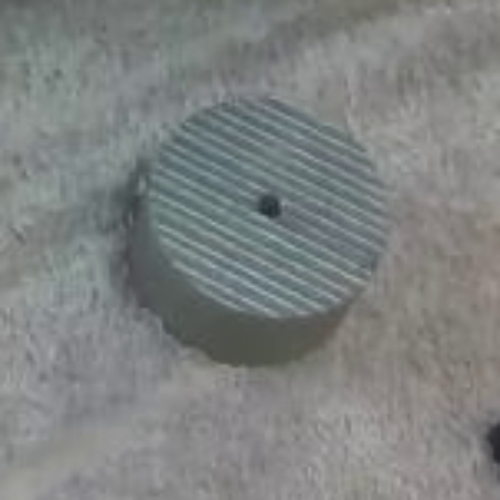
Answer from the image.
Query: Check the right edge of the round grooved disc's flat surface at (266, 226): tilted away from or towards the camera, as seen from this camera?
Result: away
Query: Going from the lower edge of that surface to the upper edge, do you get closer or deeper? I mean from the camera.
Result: deeper
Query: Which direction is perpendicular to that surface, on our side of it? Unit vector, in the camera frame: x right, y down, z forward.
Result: [0.19, -0.39, -0.90]
